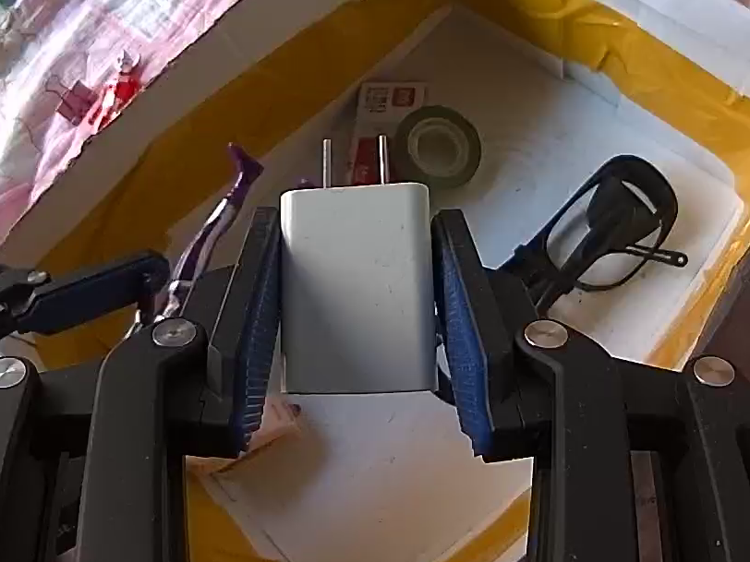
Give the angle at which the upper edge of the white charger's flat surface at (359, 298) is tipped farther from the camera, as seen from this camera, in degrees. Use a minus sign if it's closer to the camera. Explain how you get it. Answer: Normal (right, down, forward): (-0.10, -0.03, -0.99)
Result: 0
